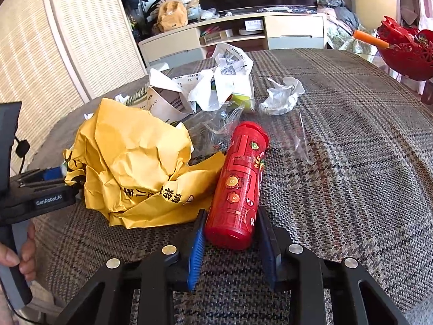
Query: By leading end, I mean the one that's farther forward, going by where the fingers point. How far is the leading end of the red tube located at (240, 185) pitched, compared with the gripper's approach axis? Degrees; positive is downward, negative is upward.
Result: -40
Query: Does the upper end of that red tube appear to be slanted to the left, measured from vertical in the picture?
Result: No.
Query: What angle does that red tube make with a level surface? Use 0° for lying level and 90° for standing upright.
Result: 4°.
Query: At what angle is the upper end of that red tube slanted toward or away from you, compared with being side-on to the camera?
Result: 34° away.
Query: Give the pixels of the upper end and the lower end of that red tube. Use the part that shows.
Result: (253, 121) and (225, 249)
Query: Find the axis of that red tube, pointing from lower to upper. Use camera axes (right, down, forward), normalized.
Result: [0.25, -0.78, 0.57]
